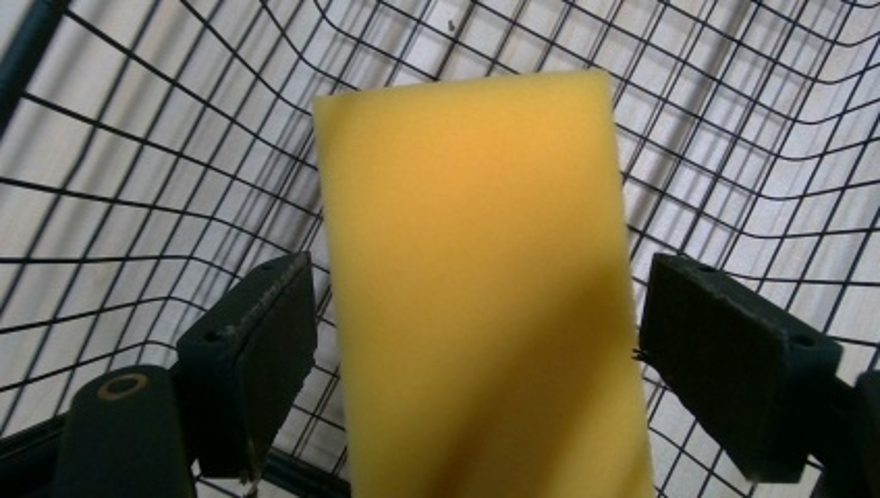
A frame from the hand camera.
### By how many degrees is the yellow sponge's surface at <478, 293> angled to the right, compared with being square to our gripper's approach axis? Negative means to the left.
2

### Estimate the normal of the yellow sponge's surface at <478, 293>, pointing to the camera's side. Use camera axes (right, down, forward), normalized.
[0.03, -0.03, -1.00]

